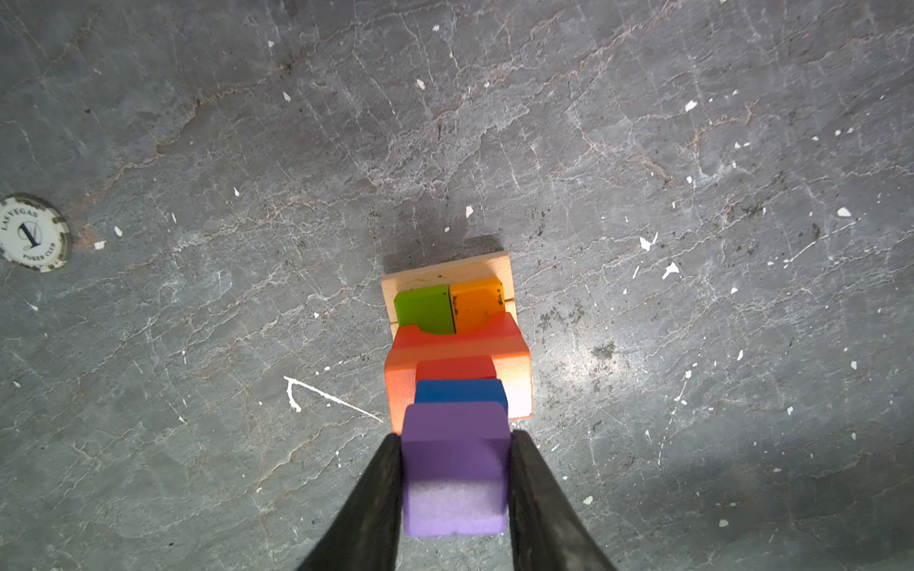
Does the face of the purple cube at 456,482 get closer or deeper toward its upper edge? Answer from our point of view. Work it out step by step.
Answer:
Normal (right, down, forward): [0.06, 0.26, -0.96]
Result: Closer
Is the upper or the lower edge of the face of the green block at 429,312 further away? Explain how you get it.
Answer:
Normal (right, down, forward): [-0.01, 0.20, -0.98]
Result: Lower
